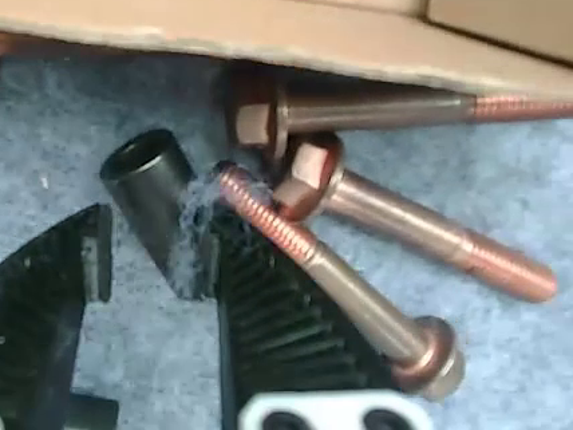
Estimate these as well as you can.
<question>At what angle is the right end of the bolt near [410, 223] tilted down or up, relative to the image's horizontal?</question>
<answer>down by 26 deg</answer>
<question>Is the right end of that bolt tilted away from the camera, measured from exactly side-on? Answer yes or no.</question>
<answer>yes</answer>
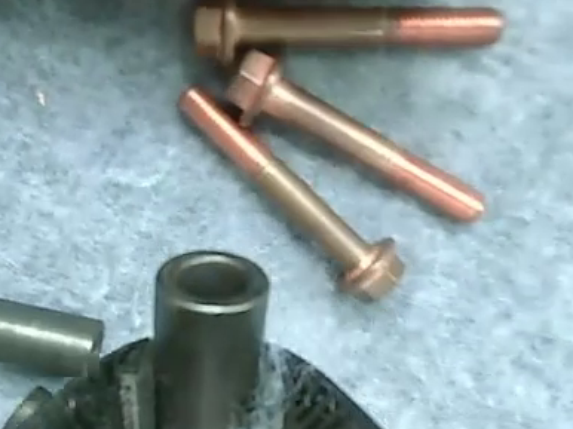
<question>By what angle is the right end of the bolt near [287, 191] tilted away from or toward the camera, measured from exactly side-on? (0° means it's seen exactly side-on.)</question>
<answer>away by 7 deg</answer>
